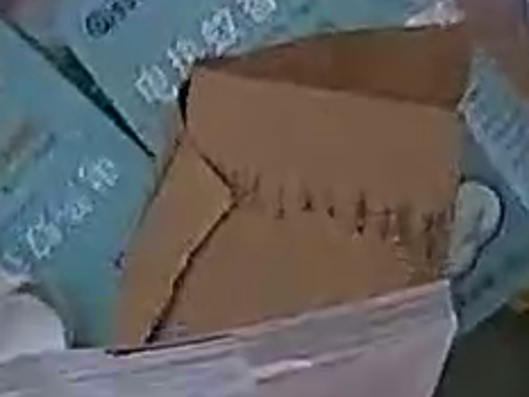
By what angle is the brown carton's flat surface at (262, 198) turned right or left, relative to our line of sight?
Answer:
0 deg
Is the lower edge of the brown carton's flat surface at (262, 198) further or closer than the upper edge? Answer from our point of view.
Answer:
Closer
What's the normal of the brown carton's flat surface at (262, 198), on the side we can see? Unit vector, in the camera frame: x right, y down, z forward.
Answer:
x=-0.01, y=-0.18, z=-0.98
